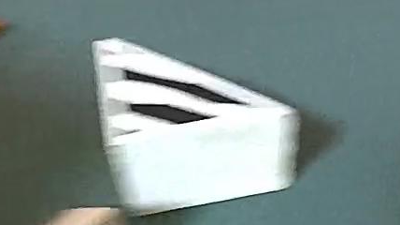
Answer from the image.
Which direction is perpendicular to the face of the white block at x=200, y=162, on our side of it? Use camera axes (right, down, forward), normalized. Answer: [0.17, 0.70, -0.70]
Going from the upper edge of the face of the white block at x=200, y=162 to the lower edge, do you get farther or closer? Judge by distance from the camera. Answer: Farther
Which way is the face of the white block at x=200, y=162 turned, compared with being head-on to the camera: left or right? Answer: Right
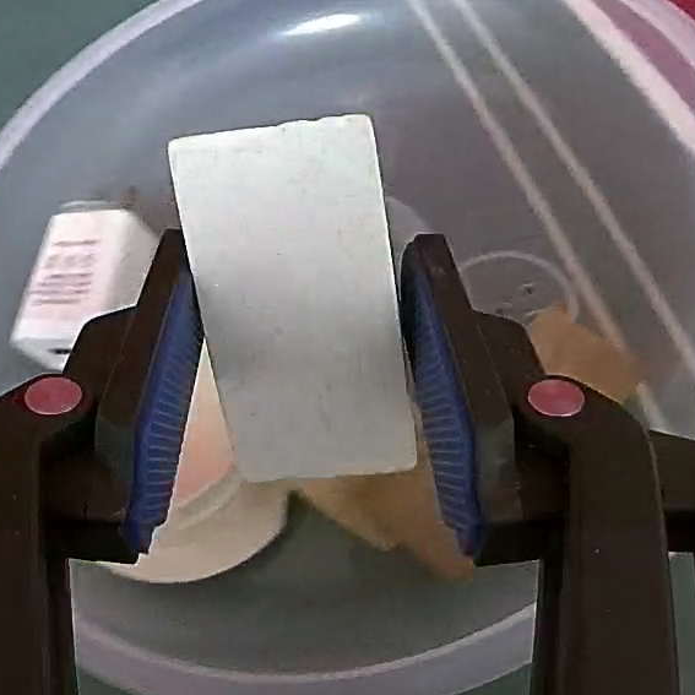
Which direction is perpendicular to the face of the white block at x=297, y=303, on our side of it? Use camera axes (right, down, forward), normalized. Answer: [-0.01, 0.46, -0.89]
